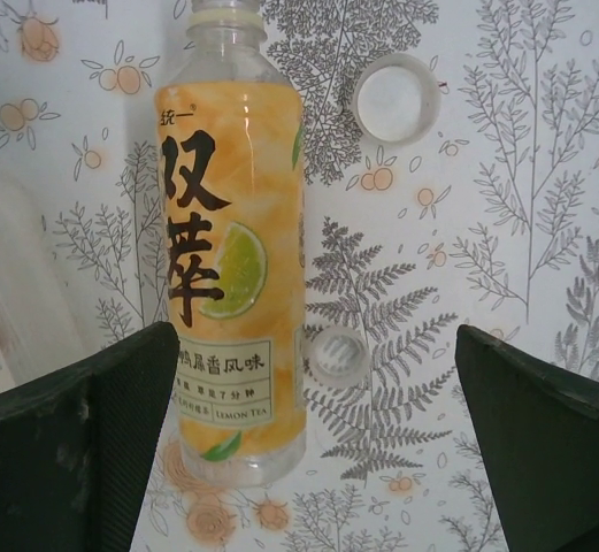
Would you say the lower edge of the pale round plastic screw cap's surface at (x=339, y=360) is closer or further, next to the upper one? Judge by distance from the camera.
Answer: further
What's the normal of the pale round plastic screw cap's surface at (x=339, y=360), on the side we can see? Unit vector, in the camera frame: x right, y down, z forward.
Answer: [0.00, 0.24, -0.97]
